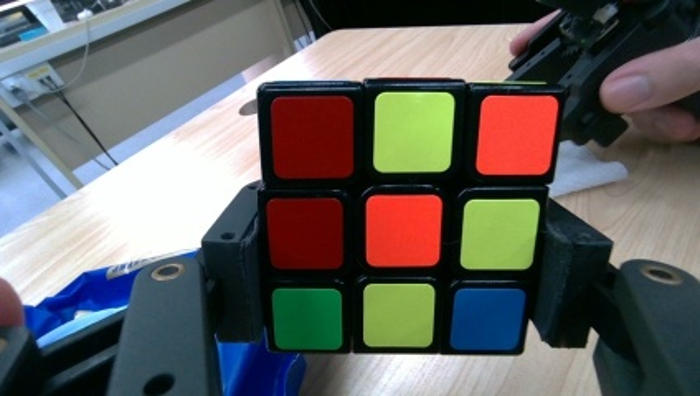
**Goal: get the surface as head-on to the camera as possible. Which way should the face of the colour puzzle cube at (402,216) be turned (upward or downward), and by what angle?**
turn it up by 15°

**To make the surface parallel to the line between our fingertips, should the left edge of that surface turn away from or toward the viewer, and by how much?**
turn it toward the viewer by 1°

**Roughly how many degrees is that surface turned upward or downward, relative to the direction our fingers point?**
up by 5°

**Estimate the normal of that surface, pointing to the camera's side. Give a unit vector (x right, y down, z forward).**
[-0.02, 0.21, -0.98]

